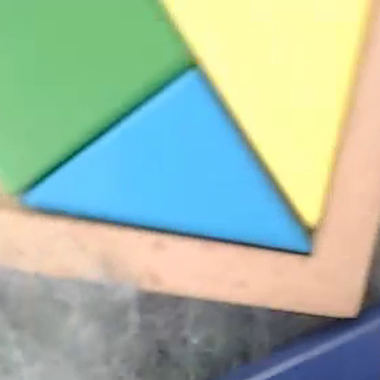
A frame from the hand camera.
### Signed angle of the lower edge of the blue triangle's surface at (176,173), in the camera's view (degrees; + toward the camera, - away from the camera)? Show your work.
Normal (right, down, forward): x=0.00, y=0.10, z=-1.00
Result: -4

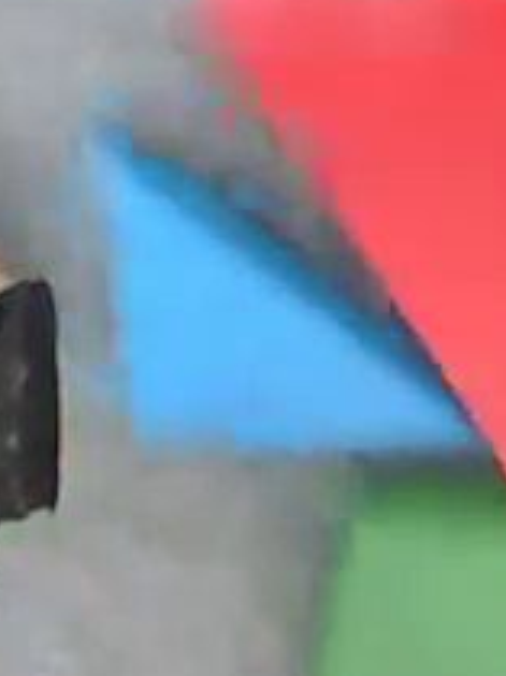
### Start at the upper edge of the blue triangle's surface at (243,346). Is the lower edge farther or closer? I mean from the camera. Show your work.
Normal (right, down, forward): x=0.07, y=0.62, z=-0.78
Result: Farther.

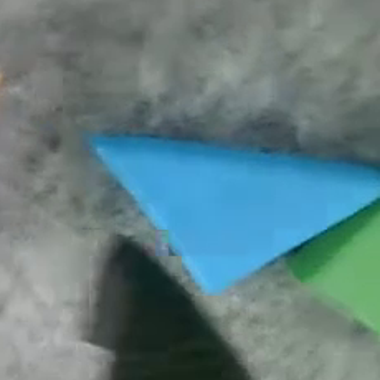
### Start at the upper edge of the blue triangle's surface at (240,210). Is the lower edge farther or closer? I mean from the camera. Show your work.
Normal (right, down, forward): x=0.19, y=0.40, z=-0.89
Result: Farther.

